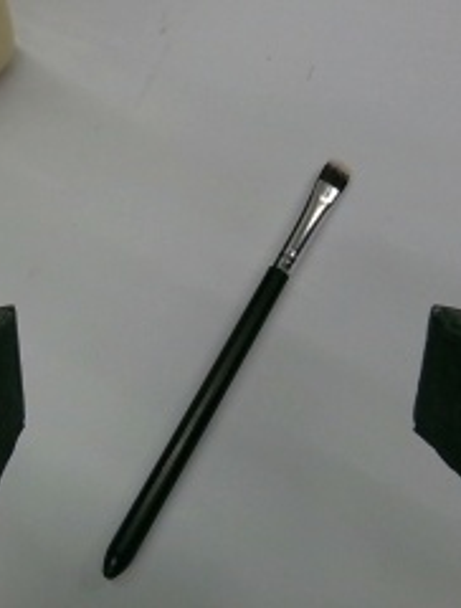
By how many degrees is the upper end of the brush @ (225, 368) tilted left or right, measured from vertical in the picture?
Right by 29 degrees.

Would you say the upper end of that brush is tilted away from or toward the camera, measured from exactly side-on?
Away.

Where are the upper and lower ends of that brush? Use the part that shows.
(339, 166) and (106, 577)

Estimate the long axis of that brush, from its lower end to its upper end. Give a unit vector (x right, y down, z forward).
x=0.46, y=-0.79, z=0.41

